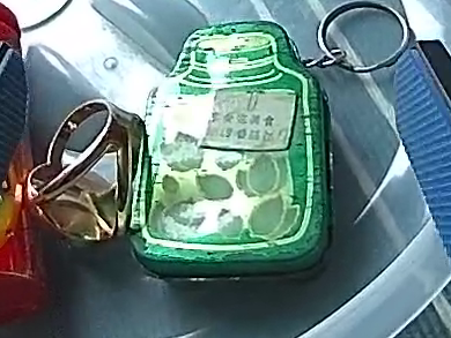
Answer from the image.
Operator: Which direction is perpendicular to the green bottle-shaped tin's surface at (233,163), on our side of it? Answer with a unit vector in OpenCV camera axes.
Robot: (-0.17, -0.46, -0.87)
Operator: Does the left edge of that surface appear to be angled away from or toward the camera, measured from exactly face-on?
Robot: away
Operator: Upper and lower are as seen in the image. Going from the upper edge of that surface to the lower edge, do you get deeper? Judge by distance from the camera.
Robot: no
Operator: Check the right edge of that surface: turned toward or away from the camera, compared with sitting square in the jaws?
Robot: toward
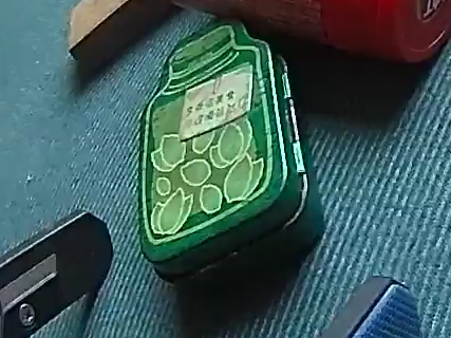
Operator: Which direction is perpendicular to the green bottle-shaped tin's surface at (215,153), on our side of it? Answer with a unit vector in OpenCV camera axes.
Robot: (-0.55, -0.51, -0.66)
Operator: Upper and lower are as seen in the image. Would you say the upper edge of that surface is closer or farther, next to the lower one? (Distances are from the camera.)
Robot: farther
